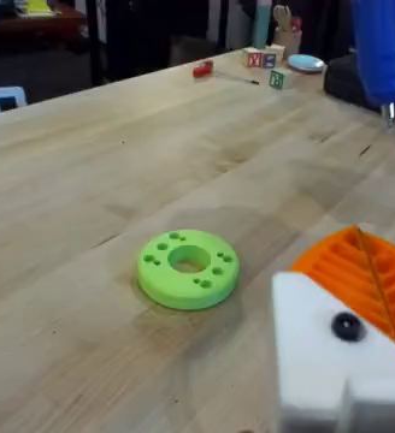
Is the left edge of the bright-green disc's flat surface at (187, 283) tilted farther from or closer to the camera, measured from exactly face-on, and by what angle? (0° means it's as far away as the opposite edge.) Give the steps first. Normal (right, down, forward): (0.06, -0.80, -0.60)
Result: closer to the camera by 3 degrees
